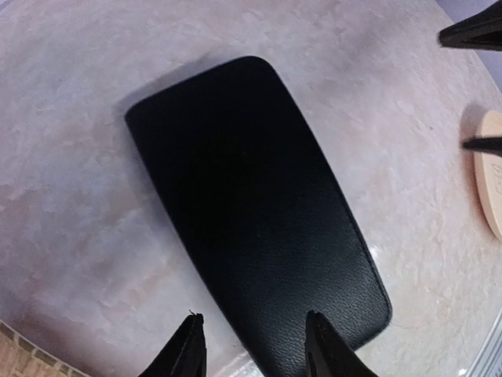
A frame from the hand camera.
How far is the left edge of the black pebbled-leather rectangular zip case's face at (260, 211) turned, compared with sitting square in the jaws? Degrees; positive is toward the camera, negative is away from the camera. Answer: 7
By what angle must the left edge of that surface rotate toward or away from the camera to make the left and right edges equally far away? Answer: Turn it away from the camera by 8°.
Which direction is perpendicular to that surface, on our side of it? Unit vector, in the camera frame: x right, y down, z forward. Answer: [0.11, -0.12, -0.99]
